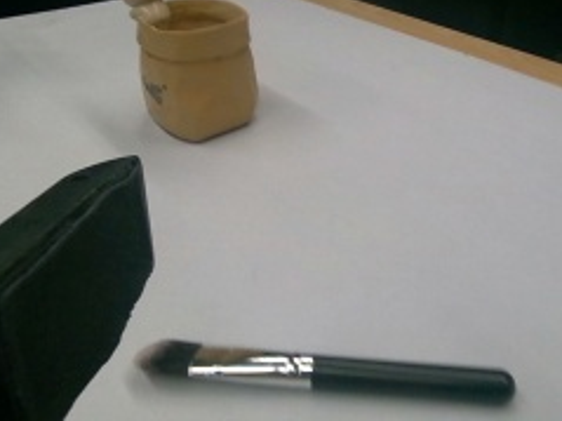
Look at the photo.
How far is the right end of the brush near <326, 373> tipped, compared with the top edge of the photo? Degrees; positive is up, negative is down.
-5
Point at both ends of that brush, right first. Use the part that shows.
<513, 387> and <139, 357>
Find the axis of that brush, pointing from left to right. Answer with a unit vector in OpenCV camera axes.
[0.98, 0.06, -0.19]
